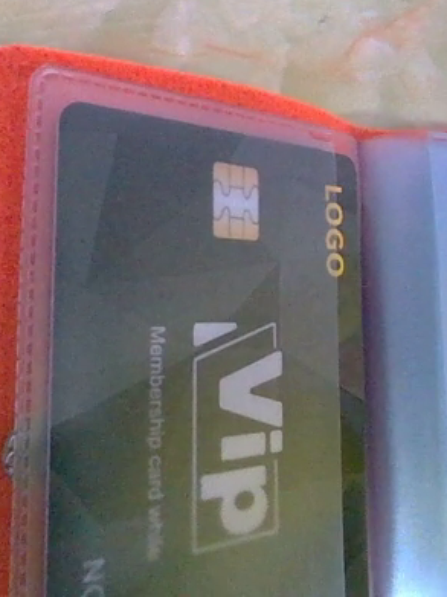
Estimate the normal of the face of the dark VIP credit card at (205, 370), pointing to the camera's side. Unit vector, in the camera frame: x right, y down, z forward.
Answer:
[0.53, -0.01, -0.85]
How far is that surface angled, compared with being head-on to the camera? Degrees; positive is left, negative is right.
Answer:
-30
